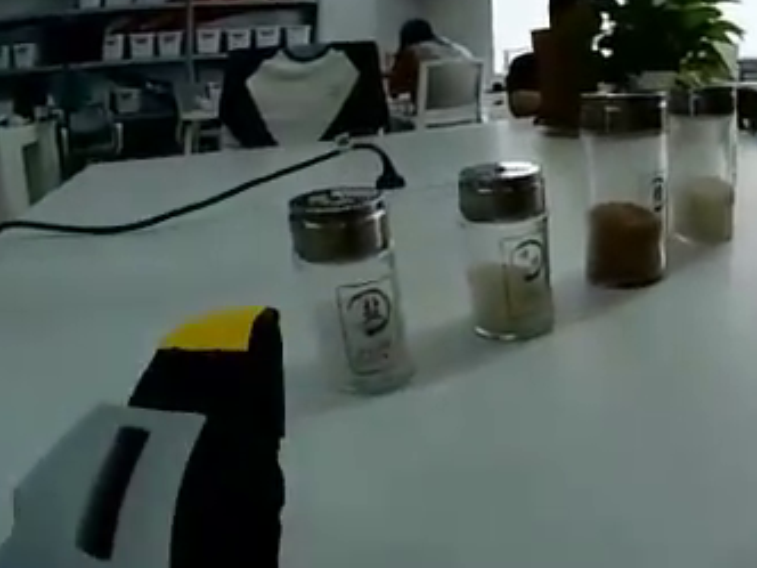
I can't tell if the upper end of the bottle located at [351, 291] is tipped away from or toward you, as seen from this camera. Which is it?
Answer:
Toward me
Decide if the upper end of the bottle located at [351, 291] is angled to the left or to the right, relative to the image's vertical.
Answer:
To the left
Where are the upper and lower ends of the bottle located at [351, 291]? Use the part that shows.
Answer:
[335, 188] and [374, 393]
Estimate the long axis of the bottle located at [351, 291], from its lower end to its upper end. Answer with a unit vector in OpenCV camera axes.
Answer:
[-0.13, -0.92, -0.37]
